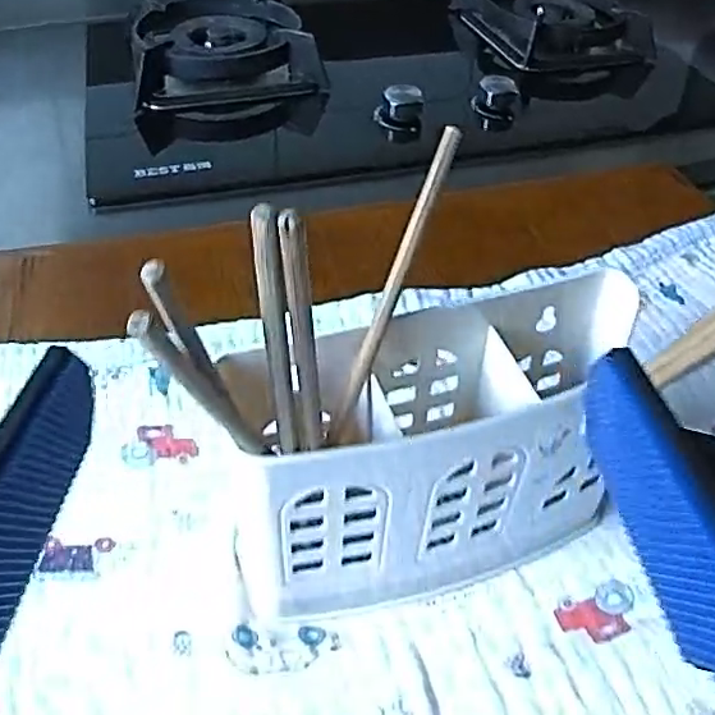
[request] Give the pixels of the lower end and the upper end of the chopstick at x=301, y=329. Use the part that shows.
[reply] x=313, y=450 and x=291, y=208
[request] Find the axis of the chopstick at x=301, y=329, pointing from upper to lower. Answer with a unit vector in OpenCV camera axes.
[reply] (0.01, 0.63, 0.77)
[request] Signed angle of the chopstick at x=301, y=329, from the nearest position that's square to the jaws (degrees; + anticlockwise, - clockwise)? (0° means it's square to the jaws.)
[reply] 2
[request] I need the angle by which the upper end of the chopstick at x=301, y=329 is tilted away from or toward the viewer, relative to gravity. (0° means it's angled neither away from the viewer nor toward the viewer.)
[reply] 6 degrees toward the viewer
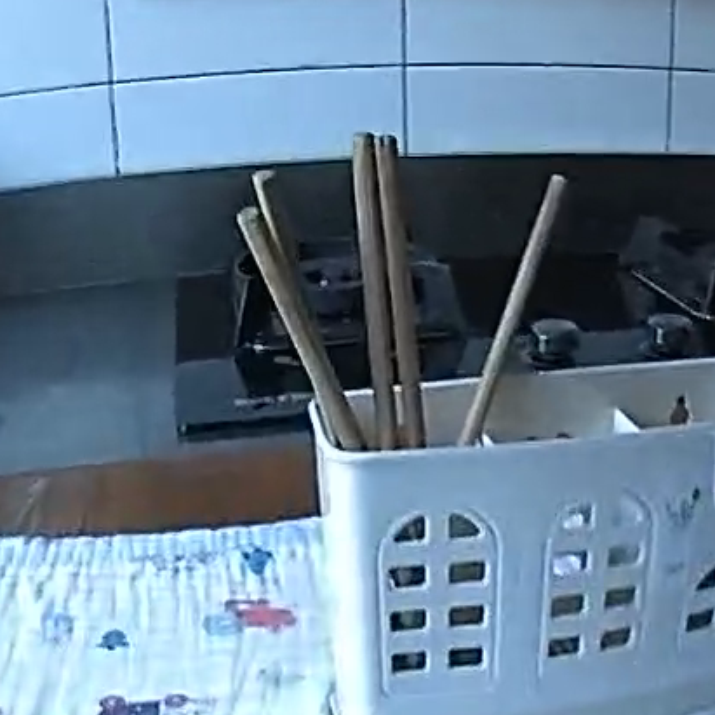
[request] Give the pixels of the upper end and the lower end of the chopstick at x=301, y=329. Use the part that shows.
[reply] x=247, y=207 and x=355, y=452
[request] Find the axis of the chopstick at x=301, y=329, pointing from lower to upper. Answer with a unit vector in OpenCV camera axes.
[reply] (-0.30, -0.75, -0.59)
